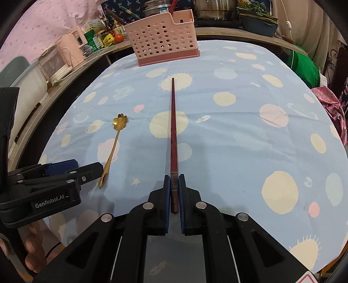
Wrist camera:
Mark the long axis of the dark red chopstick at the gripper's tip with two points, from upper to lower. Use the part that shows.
(172, 77) and (175, 213)
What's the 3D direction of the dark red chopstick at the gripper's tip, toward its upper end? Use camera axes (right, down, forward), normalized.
x=-0.01, y=-0.79, z=0.62
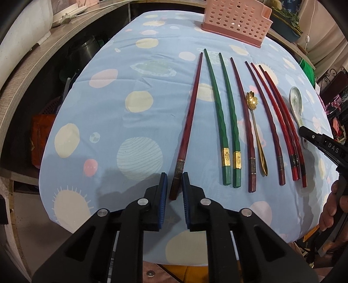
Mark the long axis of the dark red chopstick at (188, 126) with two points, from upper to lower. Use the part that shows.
(201, 52) and (172, 200)
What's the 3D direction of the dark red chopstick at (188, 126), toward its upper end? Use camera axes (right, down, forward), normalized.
x=0.22, y=-0.91, z=0.36
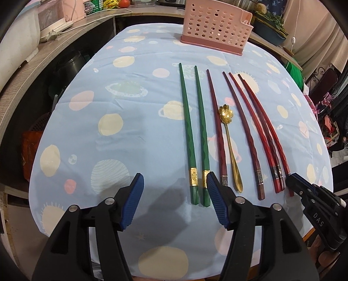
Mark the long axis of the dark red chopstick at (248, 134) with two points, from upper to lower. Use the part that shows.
(223, 72) and (261, 200)
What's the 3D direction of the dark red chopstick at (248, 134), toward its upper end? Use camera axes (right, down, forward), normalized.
x=-0.04, y=-0.90, z=0.44
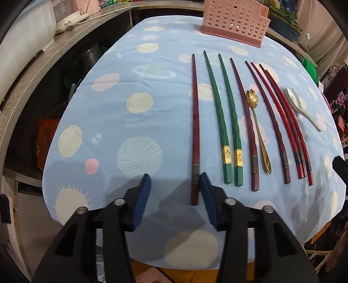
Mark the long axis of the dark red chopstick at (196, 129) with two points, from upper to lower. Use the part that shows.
(193, 54) and (194, 205)
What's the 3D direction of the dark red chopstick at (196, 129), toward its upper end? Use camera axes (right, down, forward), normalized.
x=0.07, y=-0.92, z=0.39
